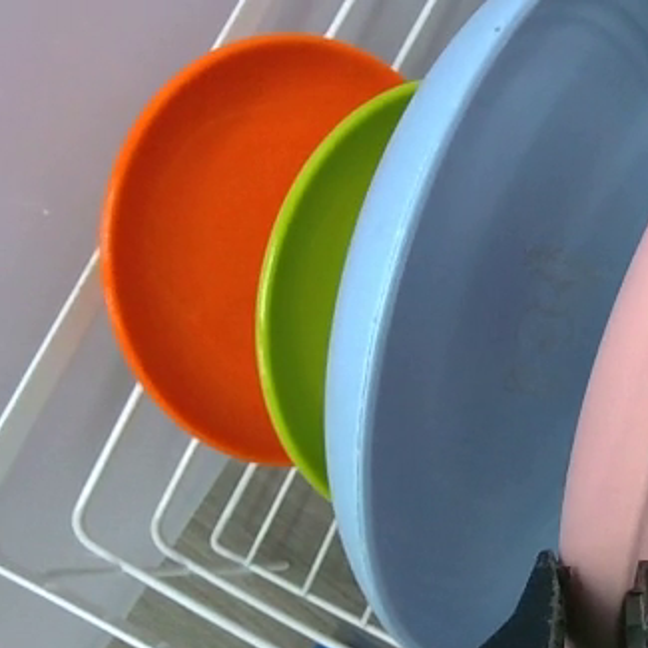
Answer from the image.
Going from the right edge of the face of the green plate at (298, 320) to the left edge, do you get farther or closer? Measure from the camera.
closer
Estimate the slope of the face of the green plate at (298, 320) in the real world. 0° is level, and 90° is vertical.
74°
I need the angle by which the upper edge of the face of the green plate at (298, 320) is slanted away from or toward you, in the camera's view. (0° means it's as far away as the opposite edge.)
6° toward
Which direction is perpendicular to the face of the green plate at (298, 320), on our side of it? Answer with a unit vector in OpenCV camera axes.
[0.59, 0.09, -0.81]
